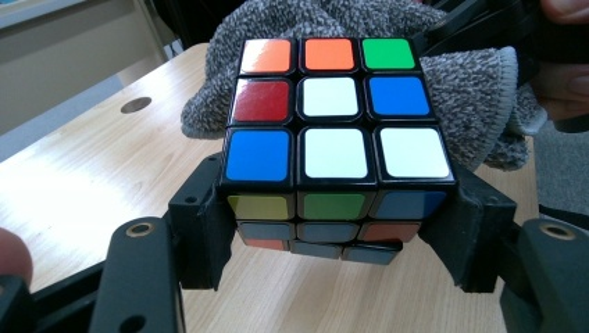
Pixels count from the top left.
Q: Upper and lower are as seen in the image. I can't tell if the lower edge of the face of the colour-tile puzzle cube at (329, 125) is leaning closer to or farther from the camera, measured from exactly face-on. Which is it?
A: closer
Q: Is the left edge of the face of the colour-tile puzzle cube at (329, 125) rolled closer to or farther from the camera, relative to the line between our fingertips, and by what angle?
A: 1 degree farther
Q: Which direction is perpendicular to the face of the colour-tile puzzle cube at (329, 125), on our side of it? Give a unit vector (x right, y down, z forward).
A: x=-0.02, y=-0.45, z=-0.90
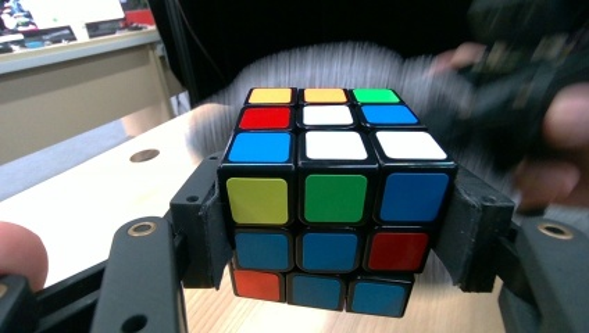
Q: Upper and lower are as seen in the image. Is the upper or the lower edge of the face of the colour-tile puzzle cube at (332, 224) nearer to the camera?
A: upper
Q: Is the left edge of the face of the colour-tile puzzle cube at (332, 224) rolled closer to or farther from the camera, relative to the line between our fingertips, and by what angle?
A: 2 degrees farther
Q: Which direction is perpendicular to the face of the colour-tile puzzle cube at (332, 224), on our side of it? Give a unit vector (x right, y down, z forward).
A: x=-0.04, y=0.46, z=-0.89
